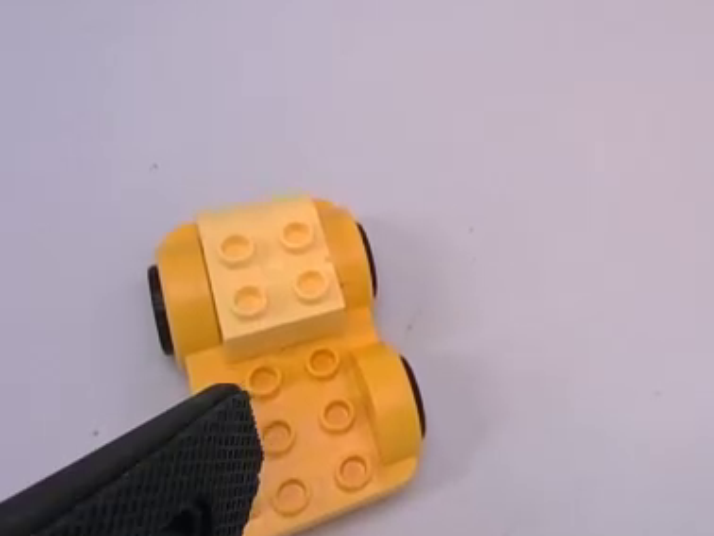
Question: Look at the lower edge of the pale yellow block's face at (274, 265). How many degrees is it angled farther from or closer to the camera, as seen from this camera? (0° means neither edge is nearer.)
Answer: closer to the camera by 23°

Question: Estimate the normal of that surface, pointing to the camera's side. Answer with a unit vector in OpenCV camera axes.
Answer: [0.09, -0.38, -0.92]

